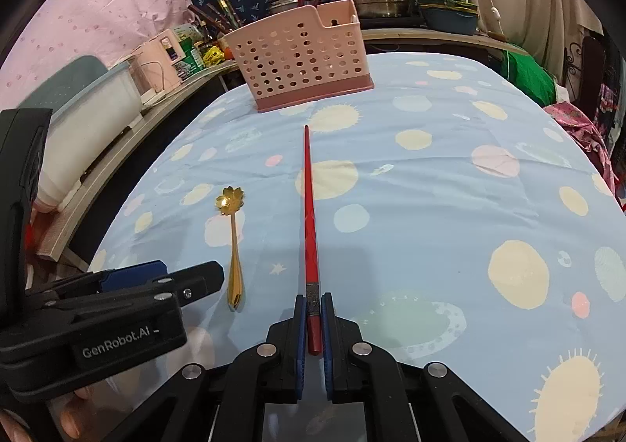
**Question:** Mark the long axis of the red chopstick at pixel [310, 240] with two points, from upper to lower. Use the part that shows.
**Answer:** [306, 125] and [315, 355]

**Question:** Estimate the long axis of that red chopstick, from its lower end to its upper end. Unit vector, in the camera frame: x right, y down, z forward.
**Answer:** [-0.04, -0.72, 0.70]

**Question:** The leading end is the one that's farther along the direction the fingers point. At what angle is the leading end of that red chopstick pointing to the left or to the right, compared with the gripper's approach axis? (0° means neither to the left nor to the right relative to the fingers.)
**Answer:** left by 3°

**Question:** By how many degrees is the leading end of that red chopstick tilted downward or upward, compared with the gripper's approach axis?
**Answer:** up by 36°

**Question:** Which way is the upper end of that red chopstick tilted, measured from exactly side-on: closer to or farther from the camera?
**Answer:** farther

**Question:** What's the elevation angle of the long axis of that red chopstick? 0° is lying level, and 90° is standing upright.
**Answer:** 3°

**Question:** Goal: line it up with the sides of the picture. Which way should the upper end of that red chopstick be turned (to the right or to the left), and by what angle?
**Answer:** turn it right by 2°

